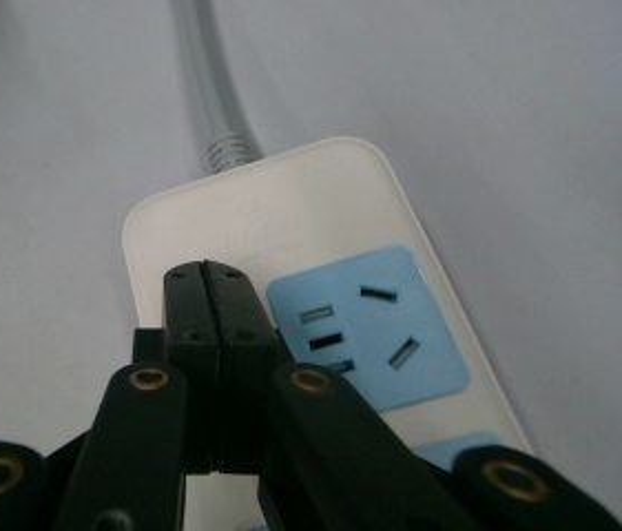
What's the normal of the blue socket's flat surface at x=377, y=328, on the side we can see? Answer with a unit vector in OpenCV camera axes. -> [0.06, -0.33, -0.94]
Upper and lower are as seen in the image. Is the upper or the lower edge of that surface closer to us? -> Lower
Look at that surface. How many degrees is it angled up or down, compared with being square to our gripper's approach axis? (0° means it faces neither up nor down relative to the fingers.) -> Up by 38°
